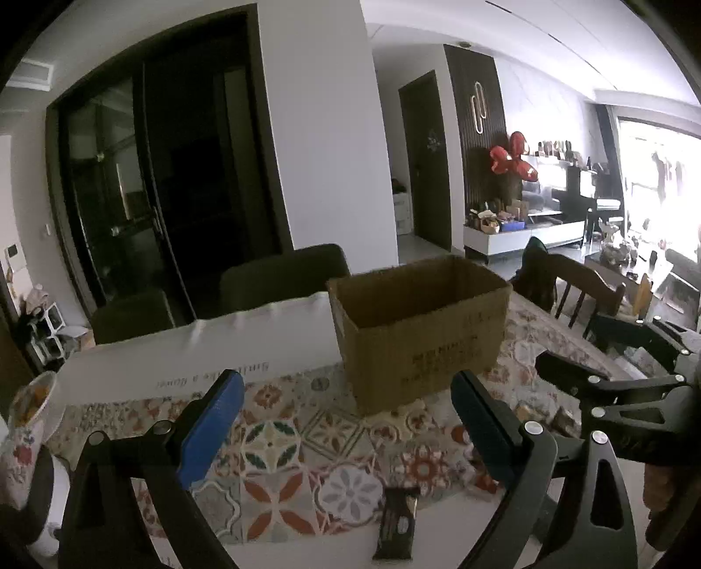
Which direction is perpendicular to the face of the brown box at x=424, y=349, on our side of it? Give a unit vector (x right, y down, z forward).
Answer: [0.26, 0.41, -0.88]
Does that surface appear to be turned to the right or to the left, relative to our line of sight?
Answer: To the right.
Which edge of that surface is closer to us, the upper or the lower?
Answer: The upper edge.
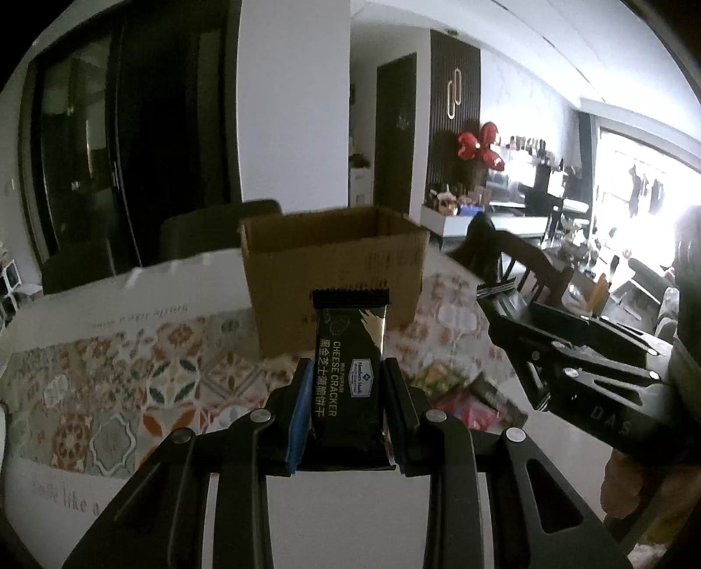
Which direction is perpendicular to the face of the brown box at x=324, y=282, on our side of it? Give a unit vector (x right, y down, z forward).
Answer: [0.36, 0.51, -0.78]
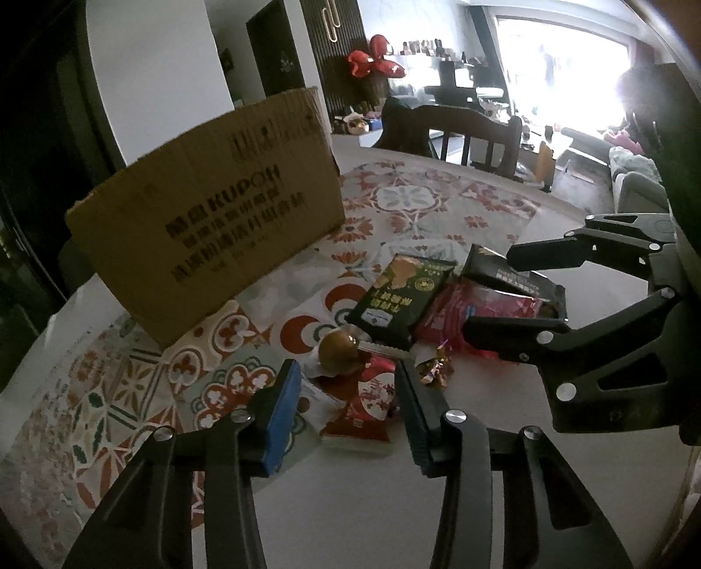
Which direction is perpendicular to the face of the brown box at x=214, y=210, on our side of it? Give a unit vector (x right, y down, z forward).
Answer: [0.66, 0.46, -0.59]
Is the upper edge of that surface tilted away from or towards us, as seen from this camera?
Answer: Towards us.
